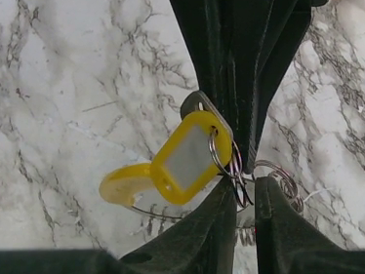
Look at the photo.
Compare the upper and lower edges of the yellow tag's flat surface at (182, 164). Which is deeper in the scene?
lower

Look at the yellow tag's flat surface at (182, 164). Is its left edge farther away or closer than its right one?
farther away

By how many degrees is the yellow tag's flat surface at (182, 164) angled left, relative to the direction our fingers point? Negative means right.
25

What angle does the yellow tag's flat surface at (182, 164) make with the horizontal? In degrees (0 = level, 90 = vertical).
57°

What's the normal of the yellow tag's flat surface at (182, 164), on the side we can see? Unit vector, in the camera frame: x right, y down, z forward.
(-0.54, 0.36, -0.76)

